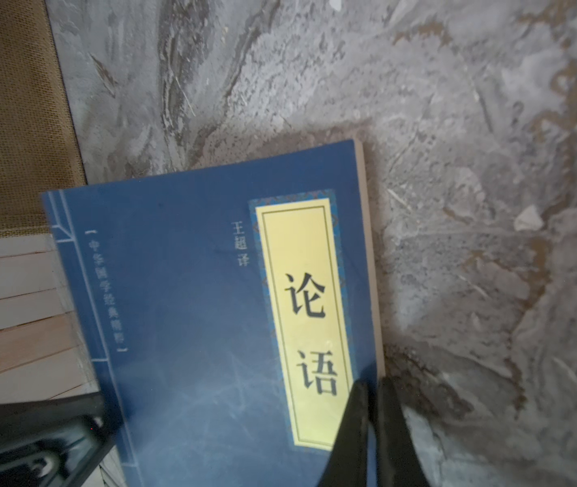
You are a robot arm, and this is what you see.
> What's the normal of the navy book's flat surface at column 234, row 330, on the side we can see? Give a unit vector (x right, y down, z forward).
(-0.55, 0.15, -0.82)
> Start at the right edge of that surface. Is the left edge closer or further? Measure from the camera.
further
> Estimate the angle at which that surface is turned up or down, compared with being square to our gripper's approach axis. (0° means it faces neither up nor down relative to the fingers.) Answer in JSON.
{"direction": "up", "degrees": 18}
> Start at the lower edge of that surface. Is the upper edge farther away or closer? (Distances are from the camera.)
closer
